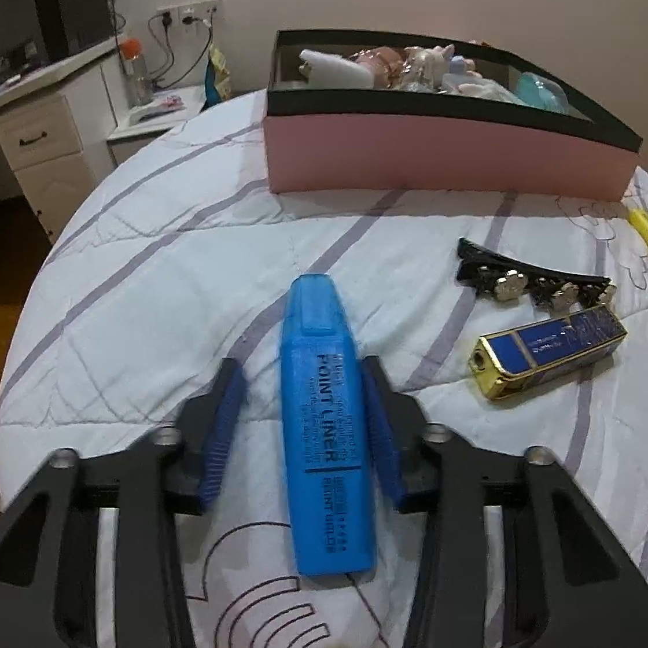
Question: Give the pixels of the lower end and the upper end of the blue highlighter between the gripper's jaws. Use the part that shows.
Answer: (338, 574) and (308, 274)

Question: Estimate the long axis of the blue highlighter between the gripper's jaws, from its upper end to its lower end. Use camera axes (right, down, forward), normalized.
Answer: x=0.11, y=0.82, z=-0.56

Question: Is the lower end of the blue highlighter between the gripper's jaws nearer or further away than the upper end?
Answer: Nearer

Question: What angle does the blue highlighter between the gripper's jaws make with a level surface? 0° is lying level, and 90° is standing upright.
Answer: 1°

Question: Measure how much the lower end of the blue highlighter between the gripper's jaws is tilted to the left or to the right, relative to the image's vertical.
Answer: Right by 6°

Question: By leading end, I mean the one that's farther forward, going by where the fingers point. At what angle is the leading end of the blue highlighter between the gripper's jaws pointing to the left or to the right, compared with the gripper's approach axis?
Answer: Left by 4°

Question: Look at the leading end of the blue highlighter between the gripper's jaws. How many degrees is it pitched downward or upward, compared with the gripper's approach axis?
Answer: Up by 32°

